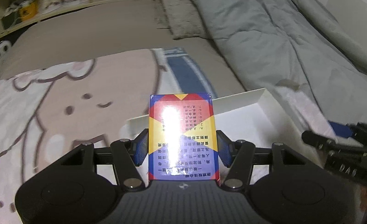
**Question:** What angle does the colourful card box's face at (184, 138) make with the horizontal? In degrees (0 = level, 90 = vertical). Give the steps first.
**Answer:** Normal (right, down, forward): (0.00, -0.40, -0.92)
Up: (0.12, -0.57, -0.81)
Result: 14 deg

